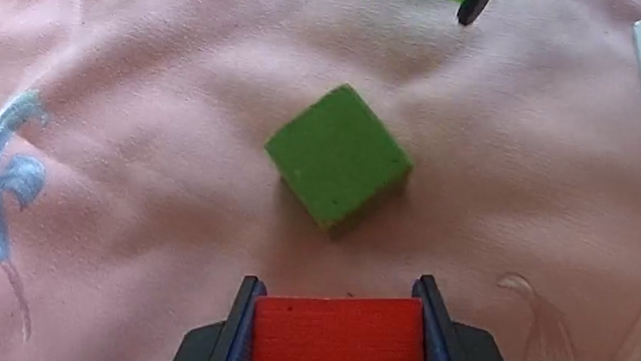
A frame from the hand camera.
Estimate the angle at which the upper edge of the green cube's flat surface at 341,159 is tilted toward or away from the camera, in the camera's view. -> 20° away
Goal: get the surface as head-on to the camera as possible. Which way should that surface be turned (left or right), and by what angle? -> Turn it 4° right
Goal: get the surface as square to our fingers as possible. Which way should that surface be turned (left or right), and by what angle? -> Turn it 5° right
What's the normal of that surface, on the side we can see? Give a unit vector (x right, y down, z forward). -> x=-0.10, y=-0.29, z=-0.95
